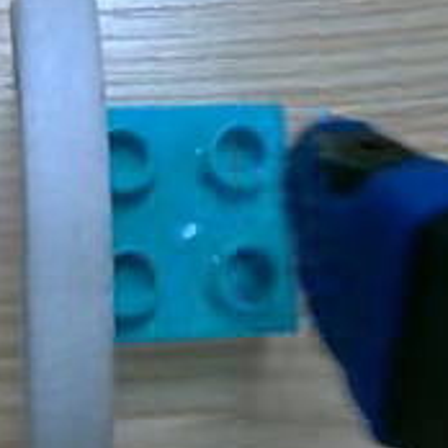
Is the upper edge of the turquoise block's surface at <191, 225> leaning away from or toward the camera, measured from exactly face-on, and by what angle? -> away by 6°
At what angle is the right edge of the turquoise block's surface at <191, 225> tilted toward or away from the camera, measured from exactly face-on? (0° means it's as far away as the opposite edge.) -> away by 7°
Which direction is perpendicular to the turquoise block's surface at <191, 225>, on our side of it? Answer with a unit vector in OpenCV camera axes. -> (0.15, -0.10, -0.98)
